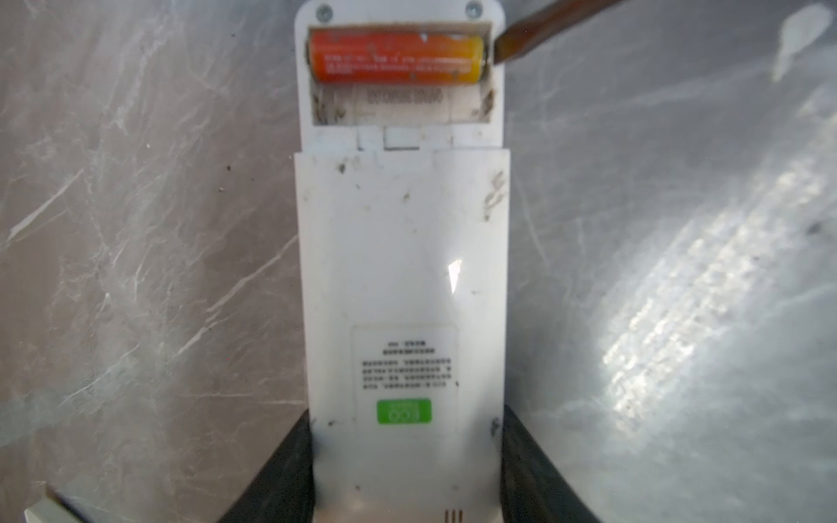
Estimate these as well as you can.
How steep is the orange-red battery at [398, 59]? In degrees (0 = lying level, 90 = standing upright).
20 degrees
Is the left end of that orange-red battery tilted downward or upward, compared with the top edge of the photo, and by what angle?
1 degree up
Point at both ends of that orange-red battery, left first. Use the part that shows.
[308, 57] and [485, 61]
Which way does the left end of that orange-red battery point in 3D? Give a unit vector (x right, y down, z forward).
x=-1.00, y=-0.03, z=-0.02
